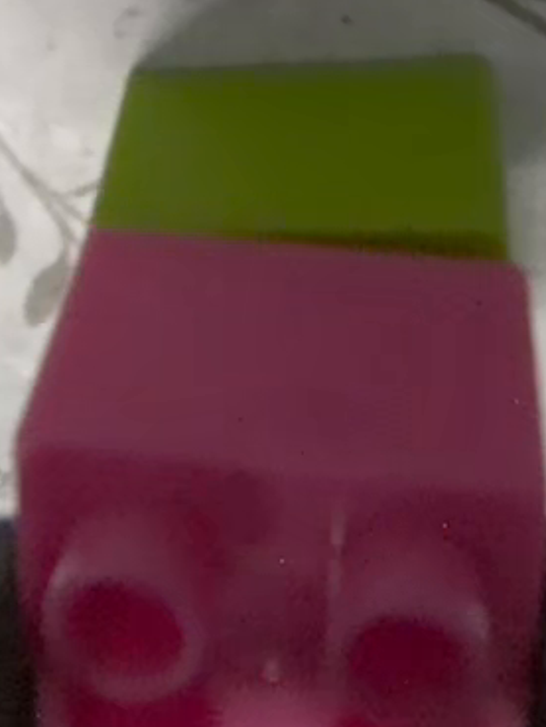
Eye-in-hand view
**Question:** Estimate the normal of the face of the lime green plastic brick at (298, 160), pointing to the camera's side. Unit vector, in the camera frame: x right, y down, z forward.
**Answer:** (-0.03, -0.71, -0.71)

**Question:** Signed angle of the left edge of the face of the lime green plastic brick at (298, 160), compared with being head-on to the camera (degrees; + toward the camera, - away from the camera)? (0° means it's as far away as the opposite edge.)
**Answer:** -2

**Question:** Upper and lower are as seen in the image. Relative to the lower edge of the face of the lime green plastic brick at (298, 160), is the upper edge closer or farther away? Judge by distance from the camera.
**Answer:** Farther away.

